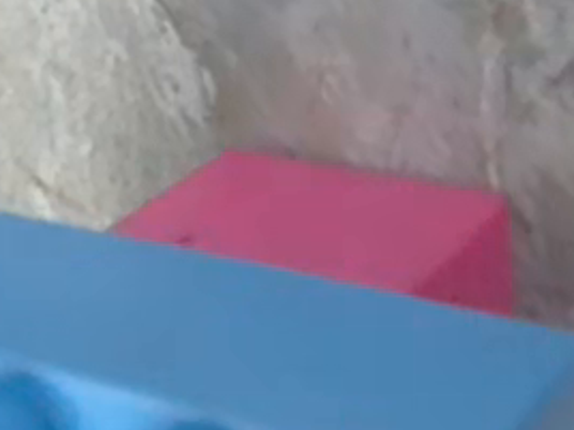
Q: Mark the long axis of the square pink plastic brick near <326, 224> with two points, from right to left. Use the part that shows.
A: <523, 258> and <125, 189>
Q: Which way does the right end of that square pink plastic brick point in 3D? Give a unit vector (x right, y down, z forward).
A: (0.81, 0.14, -0.57)
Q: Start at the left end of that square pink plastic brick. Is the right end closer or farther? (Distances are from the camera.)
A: closer
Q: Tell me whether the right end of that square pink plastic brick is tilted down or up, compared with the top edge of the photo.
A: down
